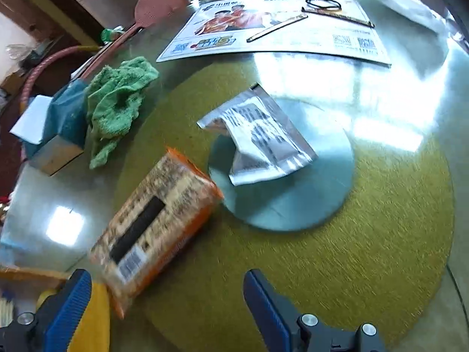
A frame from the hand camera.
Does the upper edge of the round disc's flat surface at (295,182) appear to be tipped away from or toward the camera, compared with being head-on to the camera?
away from the camera

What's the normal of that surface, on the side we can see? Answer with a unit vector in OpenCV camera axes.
[-0.25, -0.45, -0.86]

